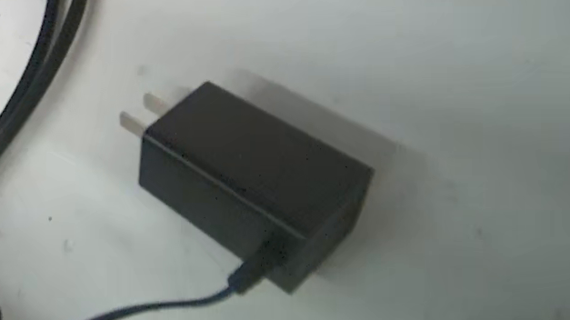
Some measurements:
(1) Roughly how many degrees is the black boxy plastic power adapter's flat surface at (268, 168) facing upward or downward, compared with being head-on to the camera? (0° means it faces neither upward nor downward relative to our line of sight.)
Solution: 38° up
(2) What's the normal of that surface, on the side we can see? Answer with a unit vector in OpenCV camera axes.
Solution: (0.12, -0.62, -0.77)
